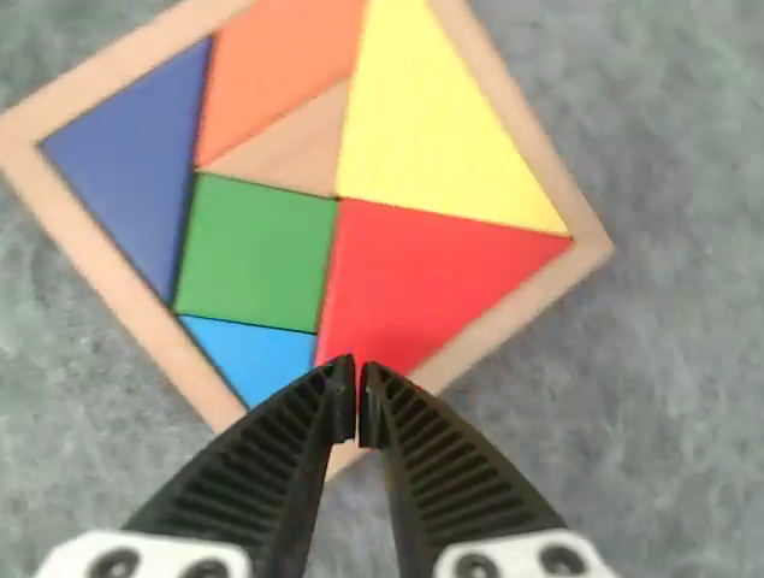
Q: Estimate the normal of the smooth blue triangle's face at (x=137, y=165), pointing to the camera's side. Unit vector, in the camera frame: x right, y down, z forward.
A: [0.16, -0.02, -0.99]
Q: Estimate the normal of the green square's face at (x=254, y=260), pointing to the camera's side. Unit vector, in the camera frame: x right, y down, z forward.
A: [0.14, 0.01, -0.99]
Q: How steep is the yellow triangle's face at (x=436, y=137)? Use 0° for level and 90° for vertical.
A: 1 degree
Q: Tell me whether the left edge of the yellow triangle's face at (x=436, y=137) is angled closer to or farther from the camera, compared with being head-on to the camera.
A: closer
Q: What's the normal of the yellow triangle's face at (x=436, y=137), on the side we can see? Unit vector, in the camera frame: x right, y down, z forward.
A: [0.18, -0.01, -0.98]
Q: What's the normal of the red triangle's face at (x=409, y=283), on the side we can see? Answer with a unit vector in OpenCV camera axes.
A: [0.17, 0.01, -0.99]
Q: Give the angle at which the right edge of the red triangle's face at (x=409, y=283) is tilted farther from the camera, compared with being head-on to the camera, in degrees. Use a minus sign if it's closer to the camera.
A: 13
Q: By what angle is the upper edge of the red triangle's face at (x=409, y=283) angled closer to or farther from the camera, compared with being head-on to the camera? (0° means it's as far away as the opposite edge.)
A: 0 degrees
